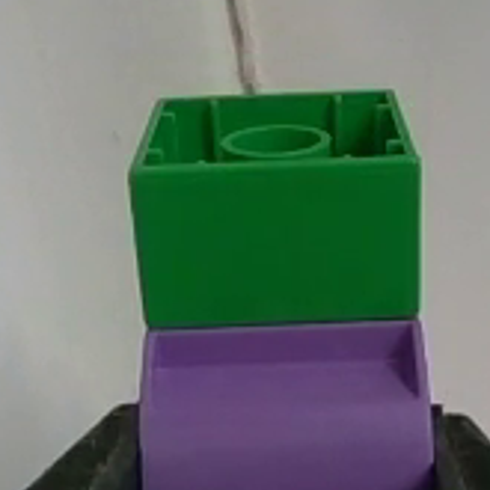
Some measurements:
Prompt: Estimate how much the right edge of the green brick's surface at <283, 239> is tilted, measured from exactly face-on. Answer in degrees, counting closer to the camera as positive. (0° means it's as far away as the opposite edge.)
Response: 1

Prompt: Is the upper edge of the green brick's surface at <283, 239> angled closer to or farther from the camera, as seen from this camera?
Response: closer

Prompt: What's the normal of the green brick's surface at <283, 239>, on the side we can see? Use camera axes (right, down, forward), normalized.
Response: [-0.04, 0.43, -0.90]

